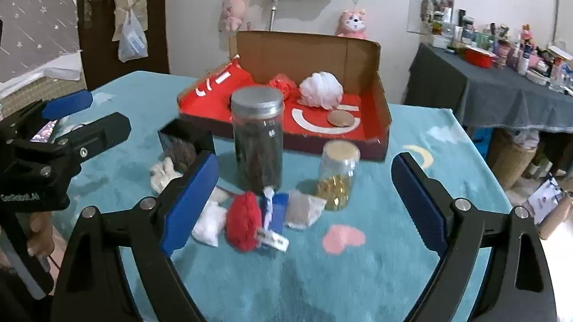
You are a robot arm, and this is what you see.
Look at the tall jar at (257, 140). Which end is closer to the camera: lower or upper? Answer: The upper end
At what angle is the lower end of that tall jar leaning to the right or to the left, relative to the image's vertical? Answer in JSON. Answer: {"direction": "right", "degrees": 5}
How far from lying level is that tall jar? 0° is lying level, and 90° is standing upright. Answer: 87°
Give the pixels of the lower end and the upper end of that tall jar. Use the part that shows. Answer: (263, 193) and (254, 86)
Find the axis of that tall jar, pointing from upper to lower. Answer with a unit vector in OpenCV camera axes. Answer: [0.01, 0.79, 0.61]
